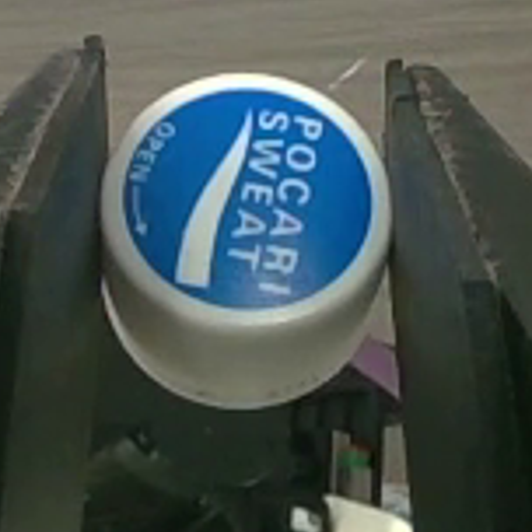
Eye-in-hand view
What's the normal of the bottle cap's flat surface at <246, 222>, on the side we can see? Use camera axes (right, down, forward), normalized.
x=0.13, y=-0.45, z=-0.88

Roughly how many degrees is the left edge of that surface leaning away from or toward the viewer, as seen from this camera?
8° toward

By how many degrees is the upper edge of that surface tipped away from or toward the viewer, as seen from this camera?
29° away

